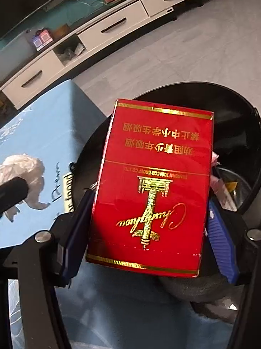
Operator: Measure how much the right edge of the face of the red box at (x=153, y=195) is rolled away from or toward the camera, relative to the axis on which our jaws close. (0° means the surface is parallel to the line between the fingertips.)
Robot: Toward by 1°
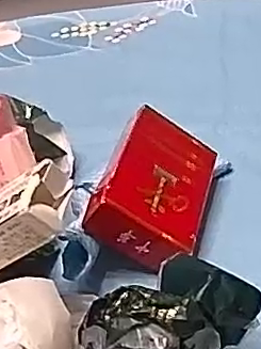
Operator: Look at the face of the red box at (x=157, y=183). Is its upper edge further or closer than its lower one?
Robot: Further
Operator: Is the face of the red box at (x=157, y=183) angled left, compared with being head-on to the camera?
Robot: No
